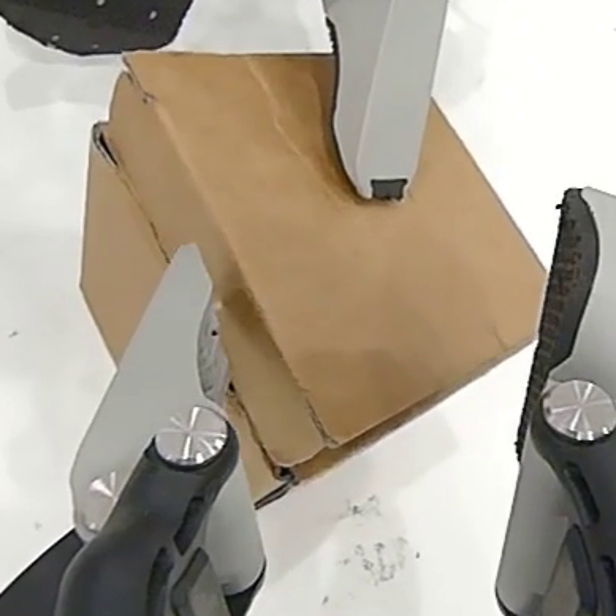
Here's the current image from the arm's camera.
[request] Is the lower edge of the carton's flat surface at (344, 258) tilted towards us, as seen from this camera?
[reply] yep
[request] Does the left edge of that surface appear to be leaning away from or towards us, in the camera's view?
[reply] towards
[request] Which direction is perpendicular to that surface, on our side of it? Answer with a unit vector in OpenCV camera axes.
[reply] [0.39, -0.41, -0.82]
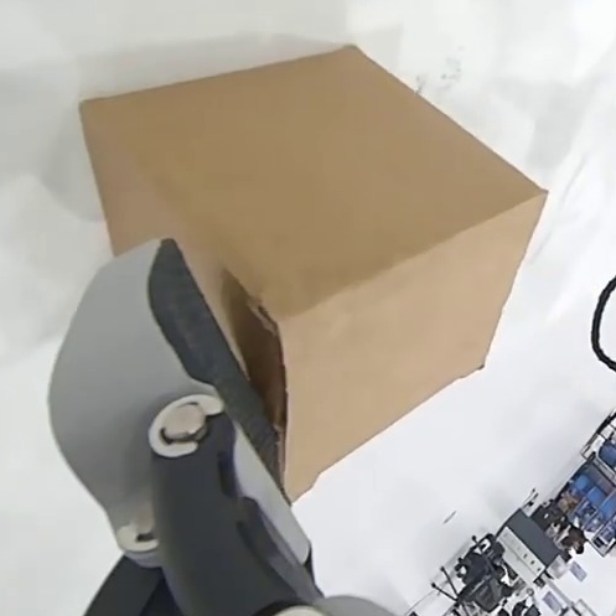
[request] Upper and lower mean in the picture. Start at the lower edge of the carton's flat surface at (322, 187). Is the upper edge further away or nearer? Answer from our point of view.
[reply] further away
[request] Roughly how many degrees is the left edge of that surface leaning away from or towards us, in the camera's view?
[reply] towards by 3°
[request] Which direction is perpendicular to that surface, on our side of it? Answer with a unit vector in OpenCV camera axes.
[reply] [-0.01, -0.63, -0.77]
